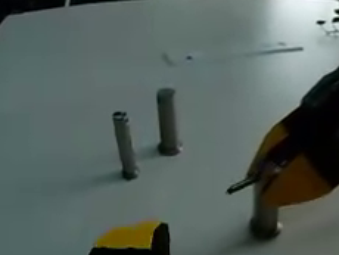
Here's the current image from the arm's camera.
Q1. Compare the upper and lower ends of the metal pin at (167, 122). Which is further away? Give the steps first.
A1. Ends: upper (164, 88); lower (171, 155)
Axis, lower to upper (right, down, forward): (-0.08, -0.84, -0.53)
Result: Lower.

